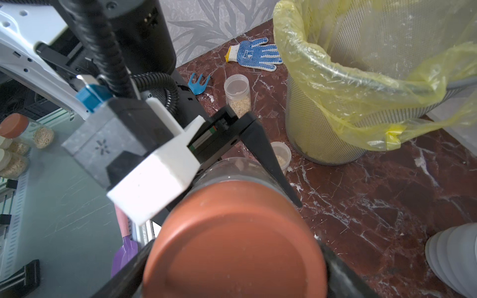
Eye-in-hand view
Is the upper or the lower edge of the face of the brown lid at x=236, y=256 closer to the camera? the upper edge
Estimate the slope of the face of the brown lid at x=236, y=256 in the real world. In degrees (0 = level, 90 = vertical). 36 degrees
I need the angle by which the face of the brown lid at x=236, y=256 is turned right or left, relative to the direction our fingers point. right by 2 degrees
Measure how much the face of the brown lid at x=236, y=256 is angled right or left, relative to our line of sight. right by 4 degrees
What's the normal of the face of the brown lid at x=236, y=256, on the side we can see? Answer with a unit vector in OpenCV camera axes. (0.07, 0.15, -0.99)
